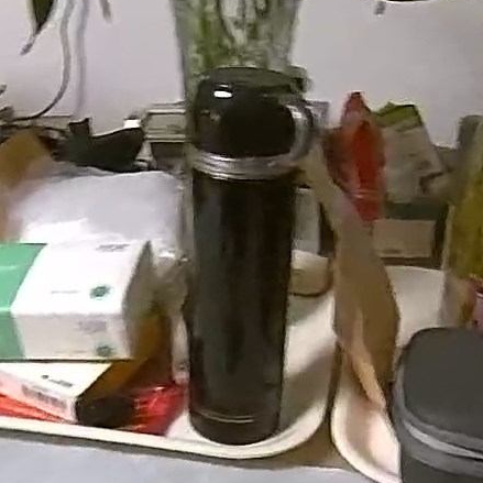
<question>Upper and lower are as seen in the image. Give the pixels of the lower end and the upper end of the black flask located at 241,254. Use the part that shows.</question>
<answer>232,443 and 248,68</answer>
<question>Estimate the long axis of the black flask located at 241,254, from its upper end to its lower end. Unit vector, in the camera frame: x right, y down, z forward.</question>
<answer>x=-0.04, y=0.90, z=0.44</answer>
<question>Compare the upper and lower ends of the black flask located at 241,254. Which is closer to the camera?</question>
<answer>Upper.</answer>
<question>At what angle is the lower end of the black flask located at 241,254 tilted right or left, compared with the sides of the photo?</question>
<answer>Left by 2°.</answer>
